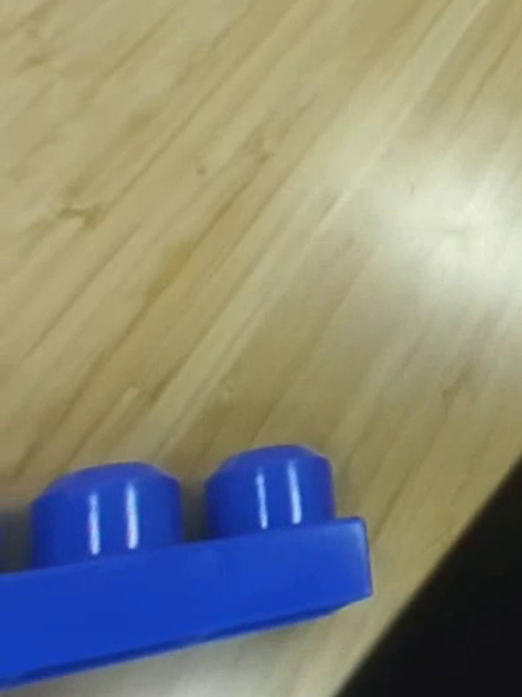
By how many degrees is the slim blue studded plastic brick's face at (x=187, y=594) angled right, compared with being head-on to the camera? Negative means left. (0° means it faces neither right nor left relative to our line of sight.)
14

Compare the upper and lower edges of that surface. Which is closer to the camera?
Lower.

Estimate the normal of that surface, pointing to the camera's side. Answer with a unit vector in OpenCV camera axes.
(0.28, -0.41, -0.87)

